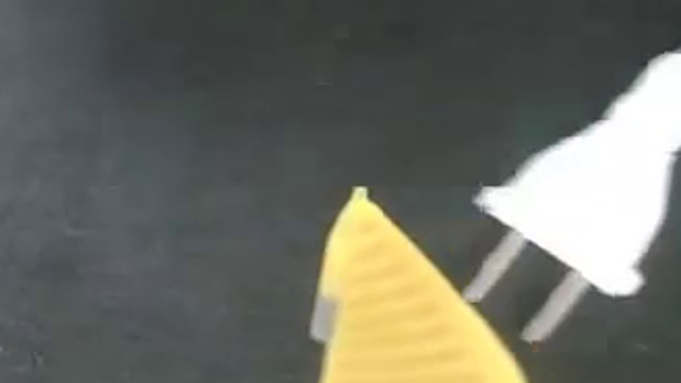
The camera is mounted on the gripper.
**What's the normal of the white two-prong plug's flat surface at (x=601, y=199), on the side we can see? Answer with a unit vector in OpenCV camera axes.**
(0.30, 0.42, -0.85)

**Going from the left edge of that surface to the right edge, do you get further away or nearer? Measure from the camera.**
further away

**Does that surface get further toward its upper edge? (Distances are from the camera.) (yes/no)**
no

